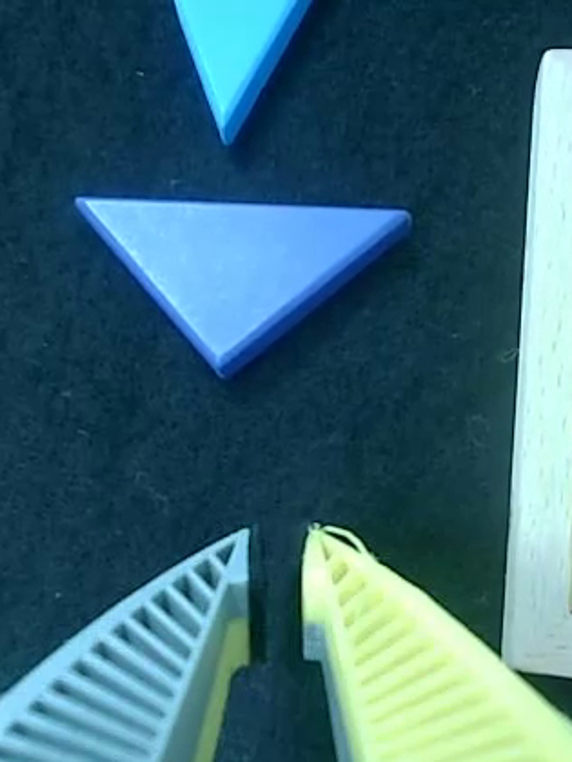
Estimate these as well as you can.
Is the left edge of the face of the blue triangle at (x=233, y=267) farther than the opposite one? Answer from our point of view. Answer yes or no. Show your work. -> Normal (right, down, forward): [-0.10, -0.29, -0.95]
Result: yes
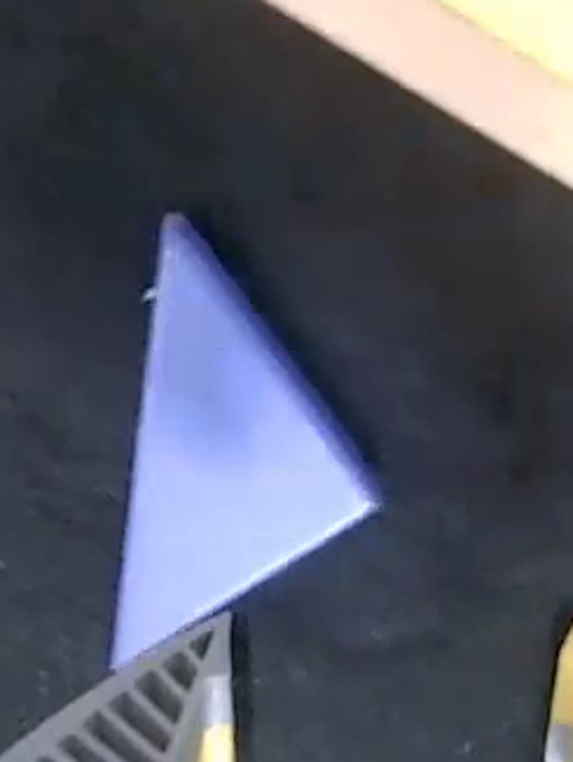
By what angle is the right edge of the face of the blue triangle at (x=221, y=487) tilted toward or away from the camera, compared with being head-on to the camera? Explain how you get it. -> Normal (right, down, forward): [-0.05, 0.28, -0.96]
Result: toward the camera by 6°
